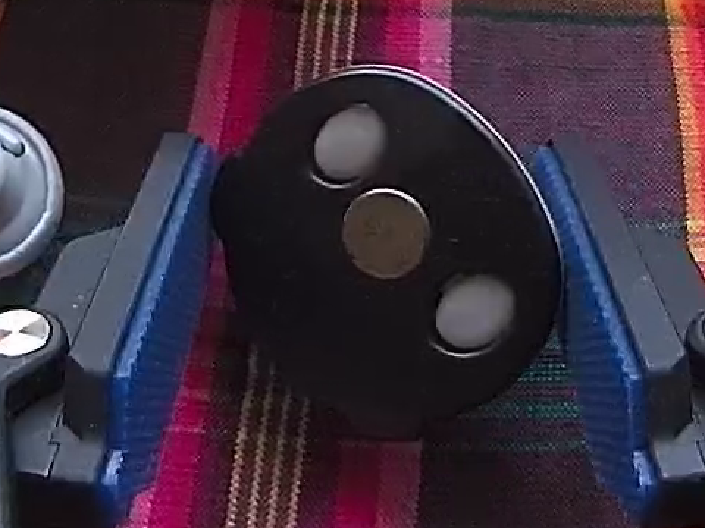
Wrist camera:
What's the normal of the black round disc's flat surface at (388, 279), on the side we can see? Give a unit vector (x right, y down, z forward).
x=-0.30, y=0.11, z=-0.95
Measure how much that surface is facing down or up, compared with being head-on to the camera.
8 degrees down
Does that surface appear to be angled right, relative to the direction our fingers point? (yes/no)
no
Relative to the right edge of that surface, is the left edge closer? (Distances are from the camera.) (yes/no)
no
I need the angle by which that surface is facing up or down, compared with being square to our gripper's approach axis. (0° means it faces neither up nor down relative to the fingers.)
29 degrees up
